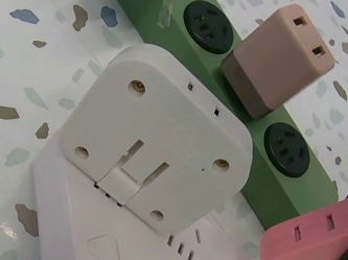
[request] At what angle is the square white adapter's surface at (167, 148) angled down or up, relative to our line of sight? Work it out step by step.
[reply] Normal (right, down, forward): [-0.20, 0.49, -0.85]
Result: 33 degrees down
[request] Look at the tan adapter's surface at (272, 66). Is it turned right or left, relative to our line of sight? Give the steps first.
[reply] Normal (right, down, forward): [-0.57, 0.29, -0.77]
Result: left
